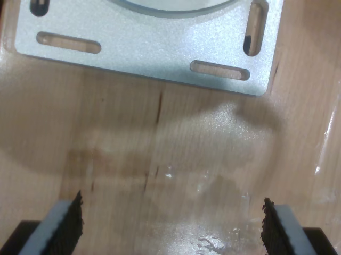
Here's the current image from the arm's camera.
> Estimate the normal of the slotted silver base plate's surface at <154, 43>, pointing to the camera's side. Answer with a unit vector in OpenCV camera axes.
x=0.06, y=0.13, z=-0.99
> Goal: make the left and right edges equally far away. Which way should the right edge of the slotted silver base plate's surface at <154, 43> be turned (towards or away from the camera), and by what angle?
turn it 1° towards the camera
